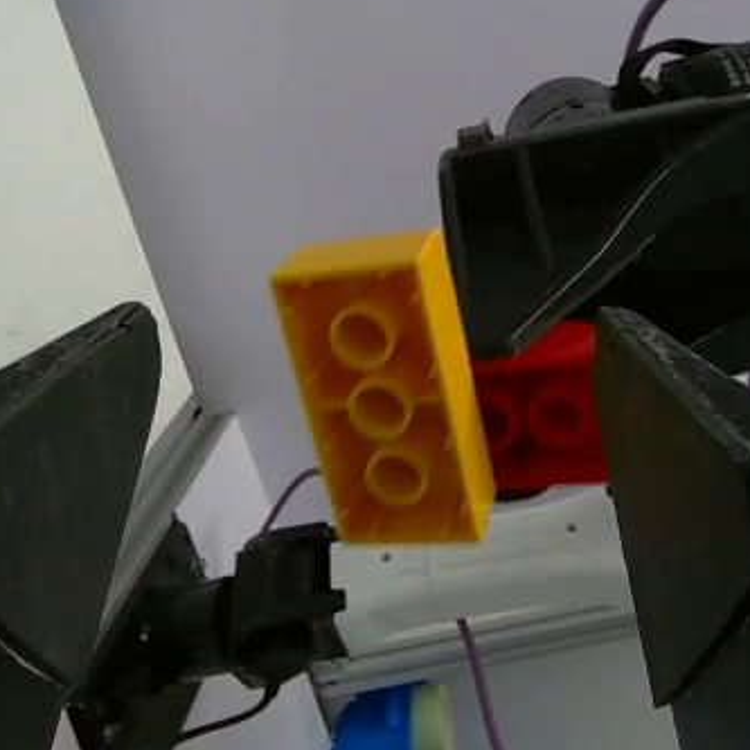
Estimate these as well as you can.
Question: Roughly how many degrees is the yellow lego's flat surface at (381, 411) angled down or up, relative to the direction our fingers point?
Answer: 33 degrees up

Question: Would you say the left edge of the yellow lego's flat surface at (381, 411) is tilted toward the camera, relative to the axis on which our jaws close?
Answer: no

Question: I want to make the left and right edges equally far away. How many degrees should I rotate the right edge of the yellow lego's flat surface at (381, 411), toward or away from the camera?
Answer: turn it 15 degrees away from the camera

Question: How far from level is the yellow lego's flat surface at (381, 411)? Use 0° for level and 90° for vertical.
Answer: 81 degrees

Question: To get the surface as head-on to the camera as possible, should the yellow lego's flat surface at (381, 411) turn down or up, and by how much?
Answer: turn it 30 degrees up

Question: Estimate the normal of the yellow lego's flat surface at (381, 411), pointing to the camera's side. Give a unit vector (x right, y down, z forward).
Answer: [-0.24, 0.45, -0.86]

